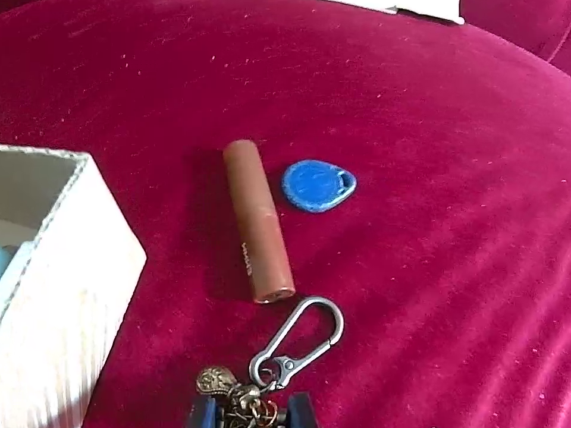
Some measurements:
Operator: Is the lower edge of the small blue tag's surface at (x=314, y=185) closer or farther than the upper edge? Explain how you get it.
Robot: Normal (right, down, forward): [0.04, -0.45, -0.89]
Result: closer
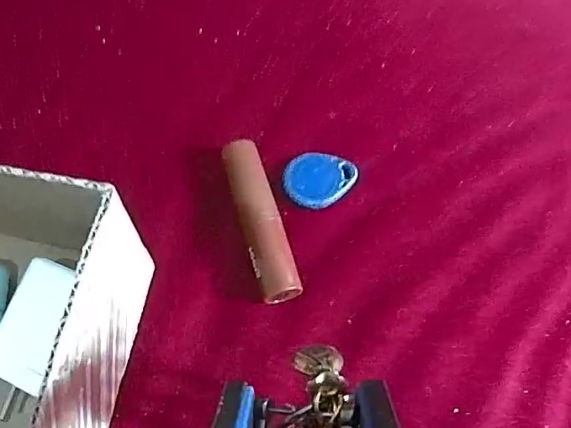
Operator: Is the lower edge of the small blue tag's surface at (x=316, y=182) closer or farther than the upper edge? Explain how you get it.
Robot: Normal (right, down, forward): [-0.01, -0.38, -0.92]
Result: closer
